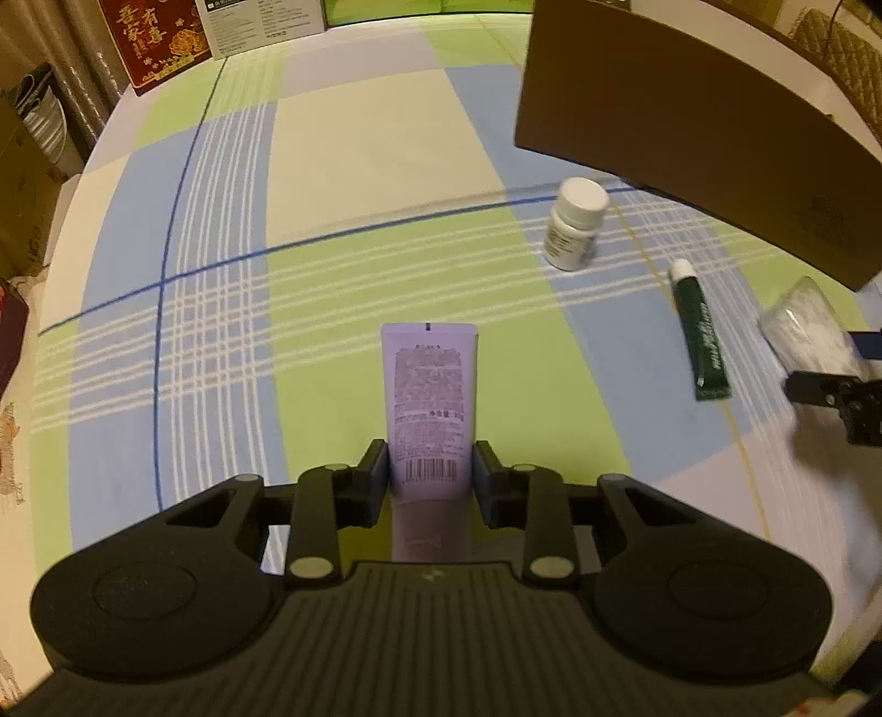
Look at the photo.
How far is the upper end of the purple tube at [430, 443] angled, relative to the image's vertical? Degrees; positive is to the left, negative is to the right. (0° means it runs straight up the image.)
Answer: 0
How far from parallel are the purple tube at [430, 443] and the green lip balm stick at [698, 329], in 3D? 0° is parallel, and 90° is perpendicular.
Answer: 23°.
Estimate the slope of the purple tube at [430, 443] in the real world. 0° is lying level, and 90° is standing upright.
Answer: 24°.
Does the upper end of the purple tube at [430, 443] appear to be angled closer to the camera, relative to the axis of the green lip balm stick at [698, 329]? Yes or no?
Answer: Yes.
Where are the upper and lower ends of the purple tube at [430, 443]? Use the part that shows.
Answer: [430, 322] and [429, 562]
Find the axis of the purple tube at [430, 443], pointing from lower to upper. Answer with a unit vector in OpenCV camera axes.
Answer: x=0.01, y=-1.00, z=-0.03
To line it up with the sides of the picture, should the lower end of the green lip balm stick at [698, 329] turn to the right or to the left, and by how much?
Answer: Turn it 15° left.
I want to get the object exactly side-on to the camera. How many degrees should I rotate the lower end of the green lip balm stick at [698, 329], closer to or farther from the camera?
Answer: Turn it 21° farther from the camera.
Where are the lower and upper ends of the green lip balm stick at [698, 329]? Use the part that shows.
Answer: [715, 401] and [677, 259]
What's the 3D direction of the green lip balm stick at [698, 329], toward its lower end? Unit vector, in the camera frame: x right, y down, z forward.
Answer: x=0.02, y=0.93, z=-0.37
